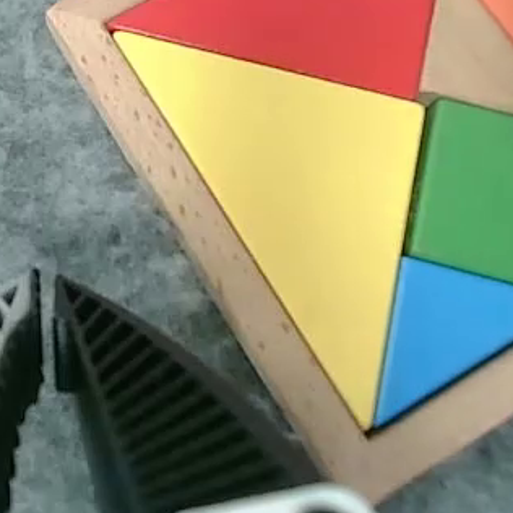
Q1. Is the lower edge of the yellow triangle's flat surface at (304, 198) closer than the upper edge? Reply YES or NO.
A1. YES

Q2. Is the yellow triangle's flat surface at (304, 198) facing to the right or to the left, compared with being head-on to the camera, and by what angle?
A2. Right by 14°.

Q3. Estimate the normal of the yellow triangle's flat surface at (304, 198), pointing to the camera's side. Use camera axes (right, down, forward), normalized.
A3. (0.18, -0.19, -0.97)

